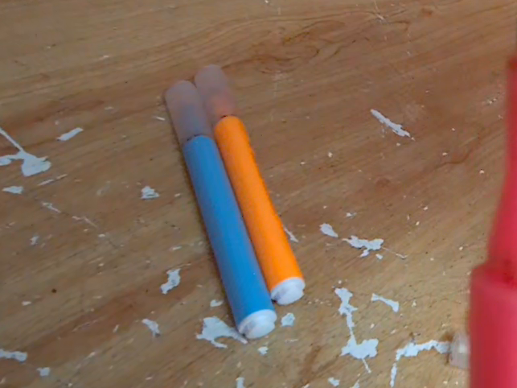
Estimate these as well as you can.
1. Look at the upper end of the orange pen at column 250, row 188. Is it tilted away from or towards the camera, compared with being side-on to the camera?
away
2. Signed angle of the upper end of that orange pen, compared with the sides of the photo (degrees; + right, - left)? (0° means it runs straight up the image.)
-20
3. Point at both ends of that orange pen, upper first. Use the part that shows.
column 206, row 66 and column 291, row 302
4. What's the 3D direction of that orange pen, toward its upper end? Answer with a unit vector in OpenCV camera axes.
[-0.27, -0.77, 0.57]
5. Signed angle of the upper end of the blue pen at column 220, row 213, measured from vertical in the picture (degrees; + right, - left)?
-19
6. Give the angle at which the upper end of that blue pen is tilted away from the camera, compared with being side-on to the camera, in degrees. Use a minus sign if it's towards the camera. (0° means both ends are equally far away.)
36
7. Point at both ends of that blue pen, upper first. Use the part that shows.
column 176, row 82 and column 262, row 336
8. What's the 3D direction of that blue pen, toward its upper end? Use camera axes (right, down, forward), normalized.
[-0.28, -0.77, 0.57]
